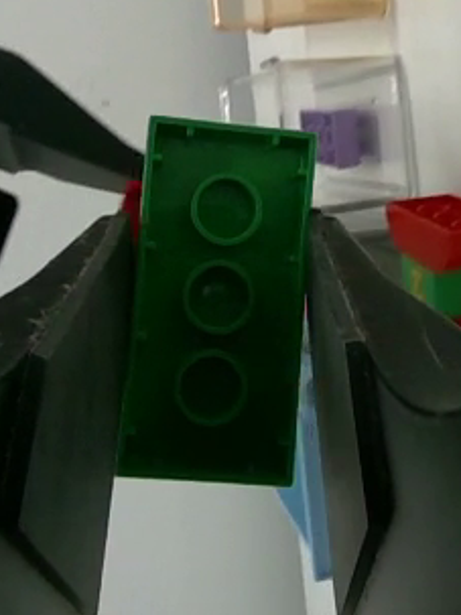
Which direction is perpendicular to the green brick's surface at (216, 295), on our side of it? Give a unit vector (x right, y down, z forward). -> (0.08, 0.03, -1.00)
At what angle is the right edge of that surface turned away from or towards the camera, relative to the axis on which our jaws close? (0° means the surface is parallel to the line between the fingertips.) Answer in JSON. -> {"direction": "away", "degrees": 6}
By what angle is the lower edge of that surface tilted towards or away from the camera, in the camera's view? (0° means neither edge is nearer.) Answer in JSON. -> {"direction": "away", "degrees": 1}
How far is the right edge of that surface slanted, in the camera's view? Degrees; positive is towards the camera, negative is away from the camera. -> -4
